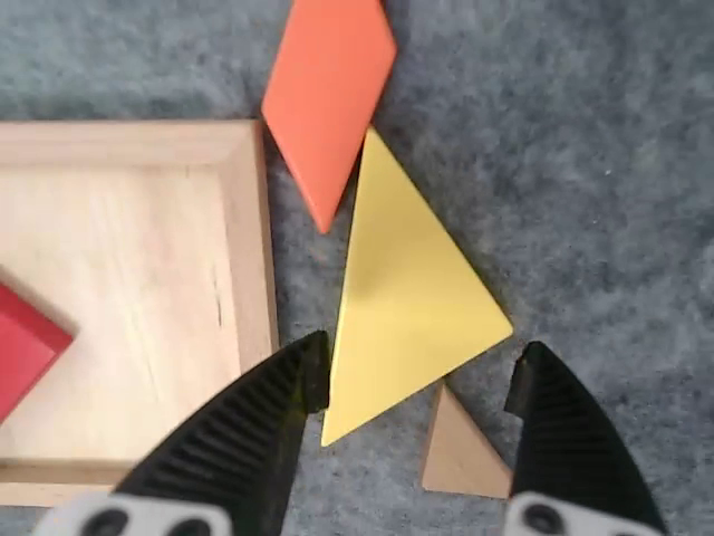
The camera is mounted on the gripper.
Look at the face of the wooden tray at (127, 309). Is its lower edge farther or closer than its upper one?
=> farther
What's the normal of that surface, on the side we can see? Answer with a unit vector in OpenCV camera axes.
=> (-0.05, 0.34, -0.94)
